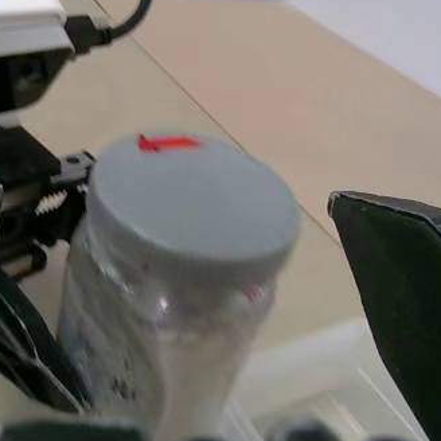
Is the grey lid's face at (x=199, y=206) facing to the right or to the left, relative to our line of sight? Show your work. Normal (right, down, forward): x=0.23, y=-0.69, z=-0.68
Result: Right.
